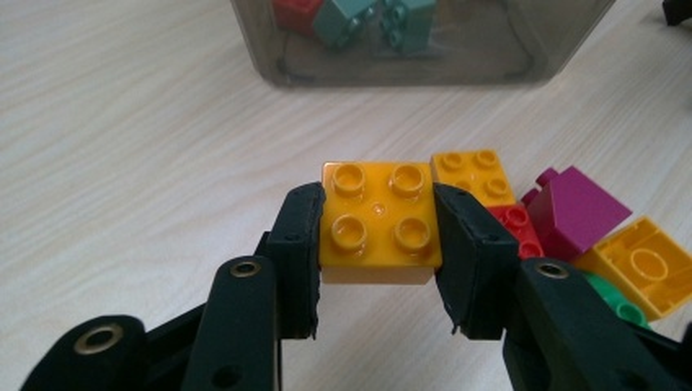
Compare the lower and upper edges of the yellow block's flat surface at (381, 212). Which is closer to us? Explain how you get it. Normal (right, down, forward): [0.02, -0.56, -0.83]
Result: the lower edge
